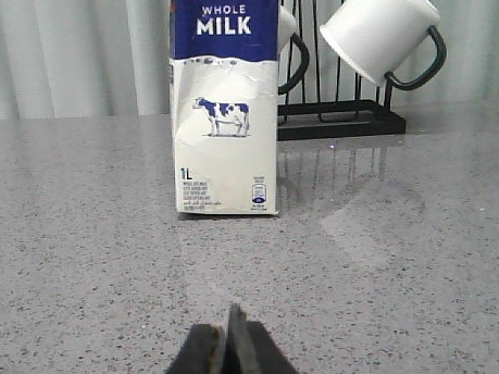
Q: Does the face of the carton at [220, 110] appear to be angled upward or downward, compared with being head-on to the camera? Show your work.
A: Normal (right, down, forward): [-0.05, 0.28, -0.96]
Result: Downward.
